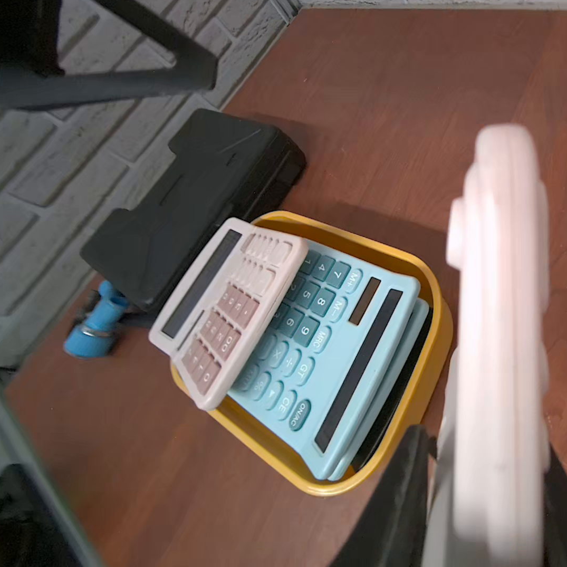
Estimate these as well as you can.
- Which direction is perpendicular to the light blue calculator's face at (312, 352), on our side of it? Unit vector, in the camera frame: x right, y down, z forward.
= (-0.67, -0.38, -0.64)
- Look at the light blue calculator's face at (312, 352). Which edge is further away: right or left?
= Left.
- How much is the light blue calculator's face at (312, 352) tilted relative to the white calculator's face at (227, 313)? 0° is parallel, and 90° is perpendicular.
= 14 degrees.
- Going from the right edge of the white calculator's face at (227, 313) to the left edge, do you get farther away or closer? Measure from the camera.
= Farther away.
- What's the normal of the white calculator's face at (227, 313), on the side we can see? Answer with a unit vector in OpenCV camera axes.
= (-0.79, -0.43, -0.44)
